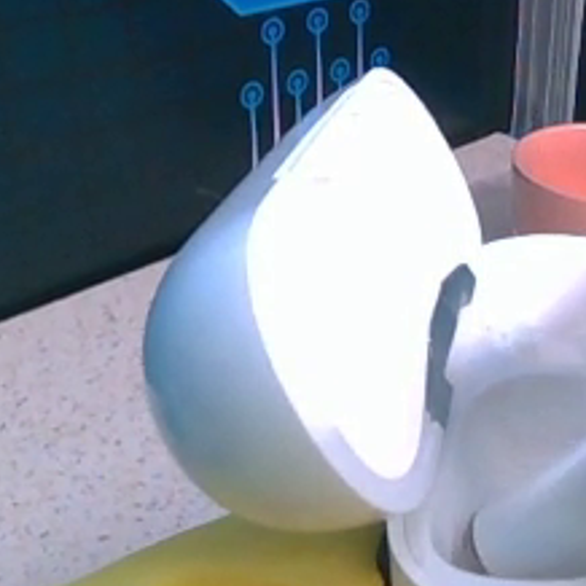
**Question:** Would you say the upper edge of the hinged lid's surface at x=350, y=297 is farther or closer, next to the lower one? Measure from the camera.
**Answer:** farther

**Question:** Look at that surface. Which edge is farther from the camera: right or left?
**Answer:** the right edge

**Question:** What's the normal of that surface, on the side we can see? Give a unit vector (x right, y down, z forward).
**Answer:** (0.81, -0.40, -0.42)

